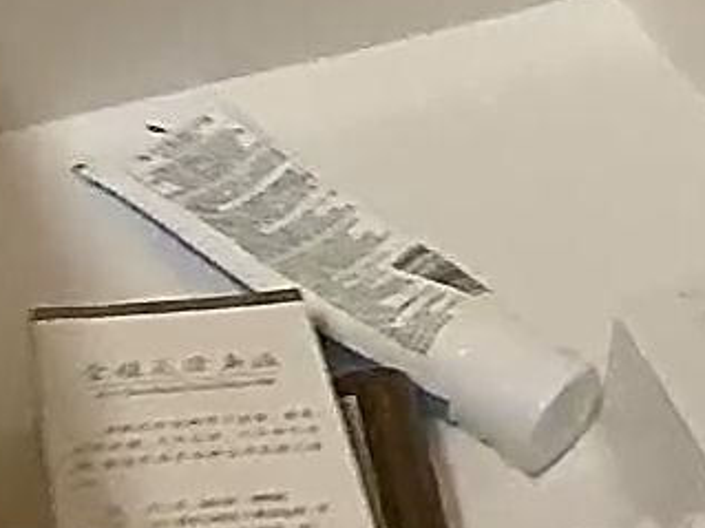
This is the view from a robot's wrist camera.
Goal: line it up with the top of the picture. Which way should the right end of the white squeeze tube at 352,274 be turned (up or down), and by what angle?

Turn it 37 deg up

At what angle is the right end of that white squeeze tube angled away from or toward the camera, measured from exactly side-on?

35 deg toward

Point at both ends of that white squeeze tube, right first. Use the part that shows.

579,444 and 125,102

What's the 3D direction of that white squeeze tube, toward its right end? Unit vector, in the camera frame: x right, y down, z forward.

x=0.67, y=0.50, z=-0.56

